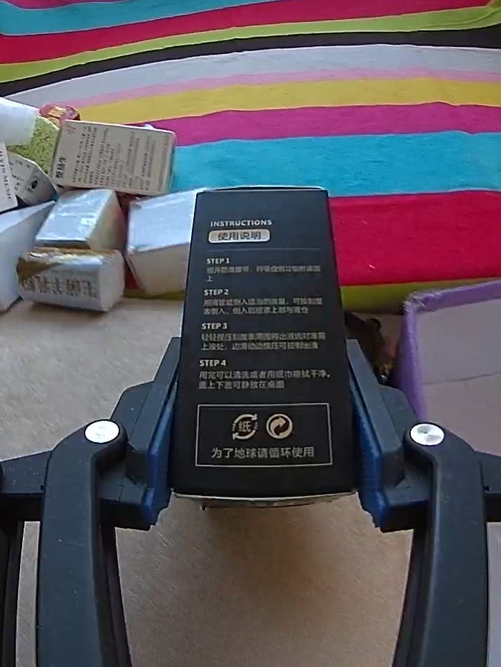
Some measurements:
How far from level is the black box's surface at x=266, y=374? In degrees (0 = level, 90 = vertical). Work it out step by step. Normal (right, down, forward): [-0.02, -0.47, -0.88]
Up: [-0.14, -0.50, -0.86]
Result: 7 deg
